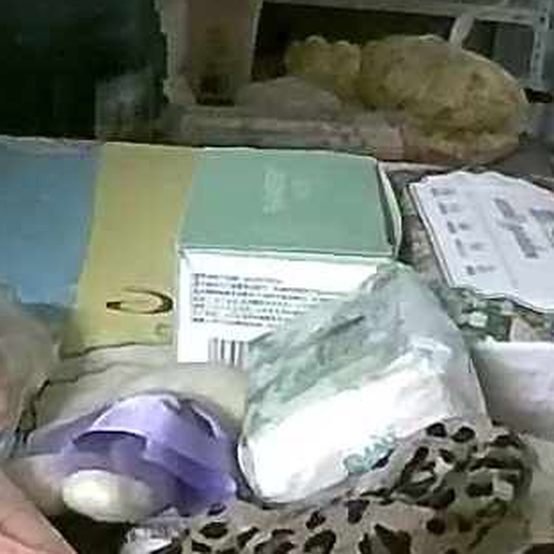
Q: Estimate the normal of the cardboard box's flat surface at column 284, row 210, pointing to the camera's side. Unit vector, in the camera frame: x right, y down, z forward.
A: (0.03, -0.88, -0.48)
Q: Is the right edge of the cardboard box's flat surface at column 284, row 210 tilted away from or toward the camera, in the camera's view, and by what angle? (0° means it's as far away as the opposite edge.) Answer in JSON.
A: {"direction": "away", "degrees": 4}
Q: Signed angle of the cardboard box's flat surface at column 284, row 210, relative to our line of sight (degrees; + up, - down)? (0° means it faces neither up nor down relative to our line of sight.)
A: 65
